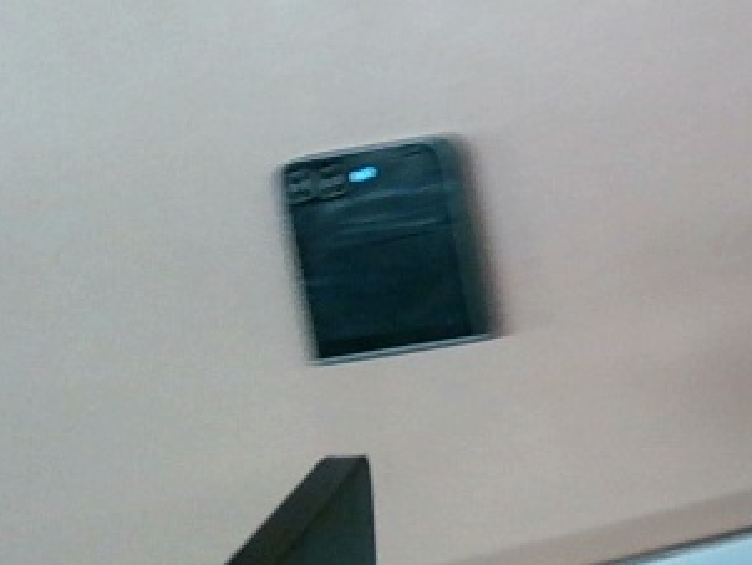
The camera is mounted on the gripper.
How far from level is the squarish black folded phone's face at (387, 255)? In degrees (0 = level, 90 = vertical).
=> 2°
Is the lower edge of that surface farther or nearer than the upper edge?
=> Farther
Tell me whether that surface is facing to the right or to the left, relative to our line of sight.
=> Left
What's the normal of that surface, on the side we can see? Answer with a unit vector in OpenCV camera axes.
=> (-0.39, 0.22, -0.89)
